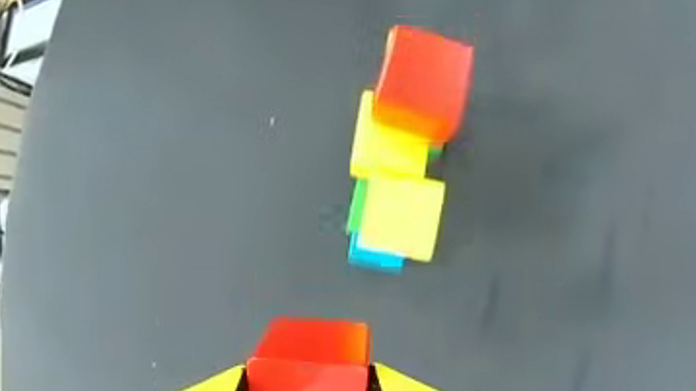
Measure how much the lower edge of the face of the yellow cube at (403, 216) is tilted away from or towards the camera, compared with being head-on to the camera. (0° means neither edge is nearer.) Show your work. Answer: Normal (right, down, forward): (-0.02, -0.06, -1.00)
Result: 1° towards the camera
